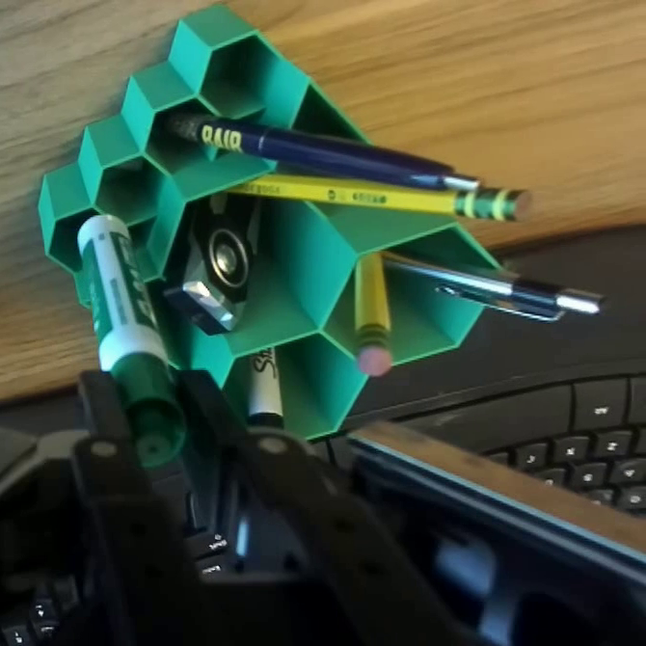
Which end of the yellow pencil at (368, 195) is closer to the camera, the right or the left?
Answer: Right
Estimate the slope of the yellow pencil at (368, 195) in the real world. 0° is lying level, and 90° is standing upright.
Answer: 60 degrees
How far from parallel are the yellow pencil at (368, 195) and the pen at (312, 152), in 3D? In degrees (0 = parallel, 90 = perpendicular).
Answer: 11 degrees
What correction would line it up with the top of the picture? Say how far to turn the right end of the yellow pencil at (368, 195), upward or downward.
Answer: Turn it 6 degrees up
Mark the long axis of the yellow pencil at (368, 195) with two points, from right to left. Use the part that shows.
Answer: (529, 211) and (230, 180)
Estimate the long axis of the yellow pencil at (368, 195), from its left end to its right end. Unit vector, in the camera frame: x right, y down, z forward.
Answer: [0.73, 0.25, -0.63]
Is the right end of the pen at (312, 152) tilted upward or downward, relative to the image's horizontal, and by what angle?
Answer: 13 degrees down
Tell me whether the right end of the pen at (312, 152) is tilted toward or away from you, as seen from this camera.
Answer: Toward
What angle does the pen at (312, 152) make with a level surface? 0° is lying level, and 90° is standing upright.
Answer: 59 degrees
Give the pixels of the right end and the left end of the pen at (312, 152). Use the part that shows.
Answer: (478, 189) and (166, 119)
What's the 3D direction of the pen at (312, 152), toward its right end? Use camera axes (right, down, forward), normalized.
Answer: [0.78, 0.37, -0.50]
